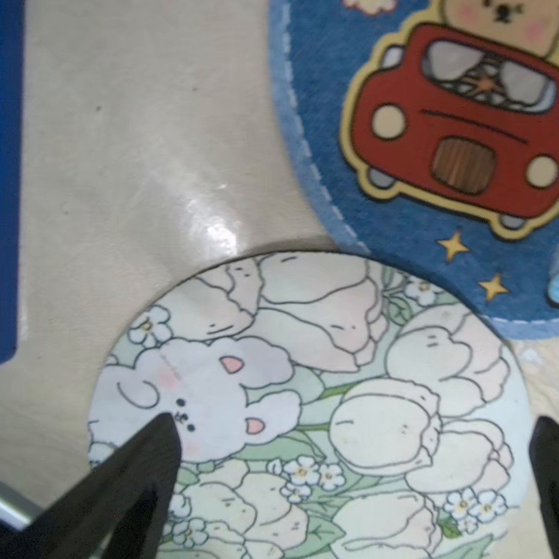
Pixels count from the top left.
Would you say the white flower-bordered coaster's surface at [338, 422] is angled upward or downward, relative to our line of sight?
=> Down
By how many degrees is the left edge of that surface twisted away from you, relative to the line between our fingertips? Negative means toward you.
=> -2
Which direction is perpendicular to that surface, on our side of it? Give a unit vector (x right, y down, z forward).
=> [-0.19, 0.40, -0.89]
